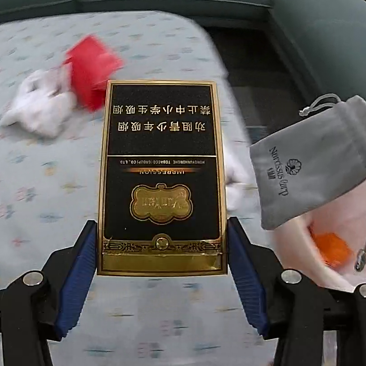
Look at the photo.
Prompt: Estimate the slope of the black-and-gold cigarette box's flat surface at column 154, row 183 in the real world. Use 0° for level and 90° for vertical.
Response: 17°

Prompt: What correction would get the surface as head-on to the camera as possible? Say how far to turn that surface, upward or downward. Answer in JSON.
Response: {"turn": "down", "degrees": 11}

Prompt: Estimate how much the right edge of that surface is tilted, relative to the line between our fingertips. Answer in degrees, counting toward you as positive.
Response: 0

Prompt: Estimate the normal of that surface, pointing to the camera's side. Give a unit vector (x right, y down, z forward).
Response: (0.09, -0.20, -0.98)

